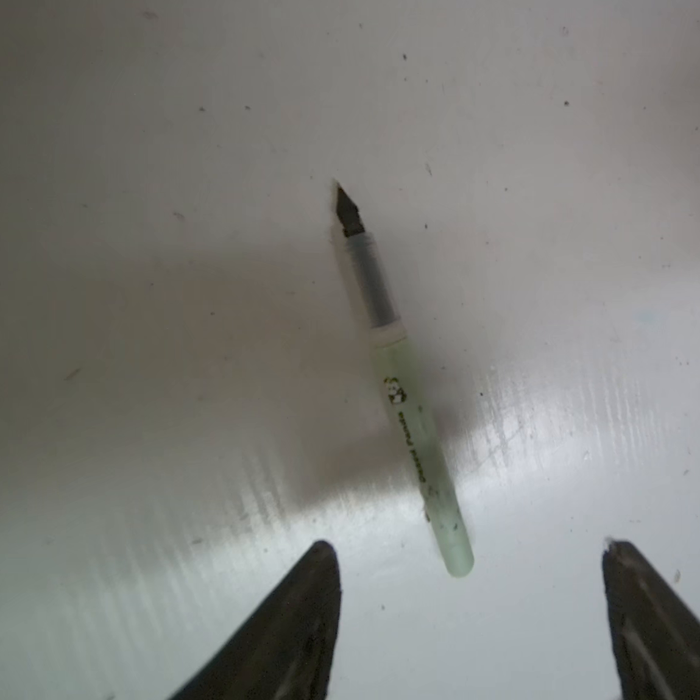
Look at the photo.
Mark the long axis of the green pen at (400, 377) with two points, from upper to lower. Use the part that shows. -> (341, 185) and (462, 576)
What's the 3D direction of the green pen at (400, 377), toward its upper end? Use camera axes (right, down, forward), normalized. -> (-0.32, -0.94, -0.15)
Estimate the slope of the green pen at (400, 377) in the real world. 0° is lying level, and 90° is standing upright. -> 1 degree
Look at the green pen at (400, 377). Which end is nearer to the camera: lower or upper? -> The upper end
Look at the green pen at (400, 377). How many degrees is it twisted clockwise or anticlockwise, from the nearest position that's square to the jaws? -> 16 degrees anticlockwise
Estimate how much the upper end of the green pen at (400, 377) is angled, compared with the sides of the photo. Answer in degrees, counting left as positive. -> 17
